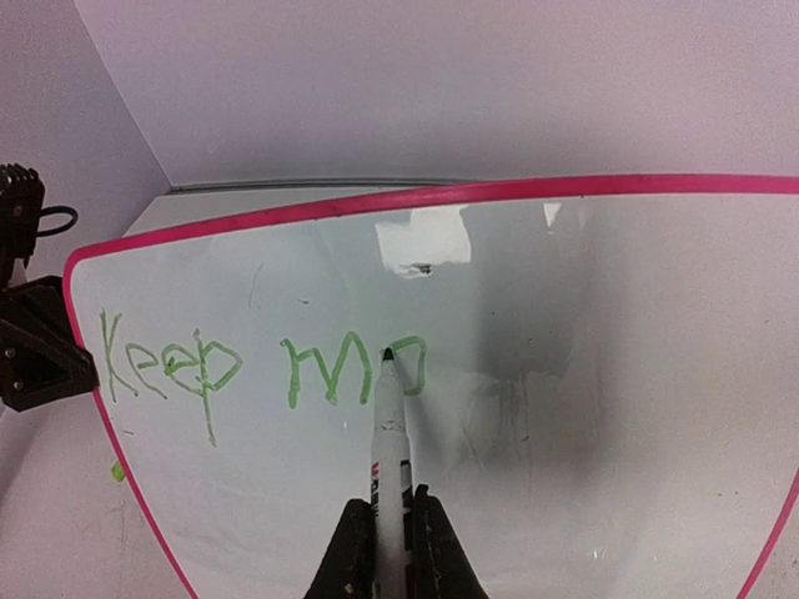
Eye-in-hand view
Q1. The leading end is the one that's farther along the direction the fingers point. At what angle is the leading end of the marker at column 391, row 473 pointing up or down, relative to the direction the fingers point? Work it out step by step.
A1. Ends: upper column 388, row 348; lower column 395, row 598
Axis, lower to upper (right, down, forward): (-0.04, -0.37, 0.93)
Fingers: (-0.02, -0.44, 0.90)
Result: Down by 5°

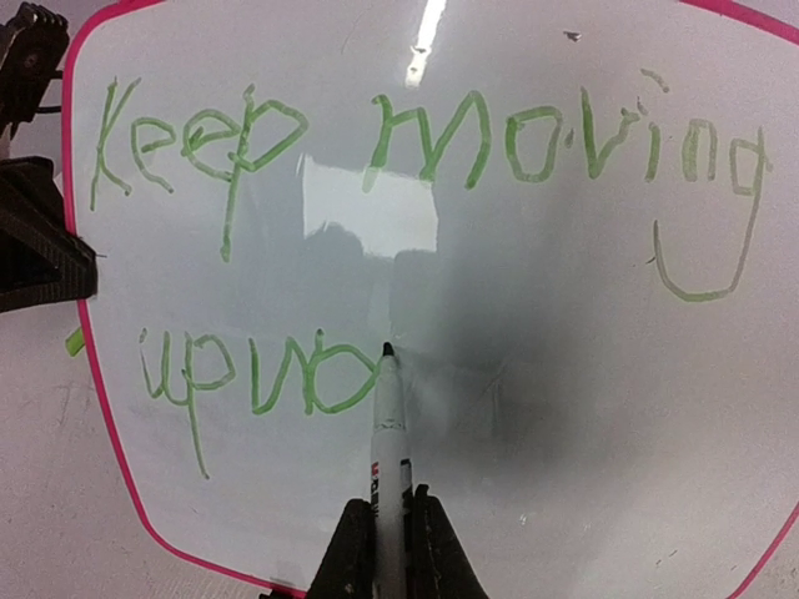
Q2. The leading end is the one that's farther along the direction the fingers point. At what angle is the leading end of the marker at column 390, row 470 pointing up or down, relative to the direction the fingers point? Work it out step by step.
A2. Ends: upper column 390, row 342; lower column 390, row 598
Axis, lower to upper (right, down, forward): (-0.02, -0.48, 0.88)
Fingers: (-0.02, -0.44, 0.90)
Result: Up by 2°

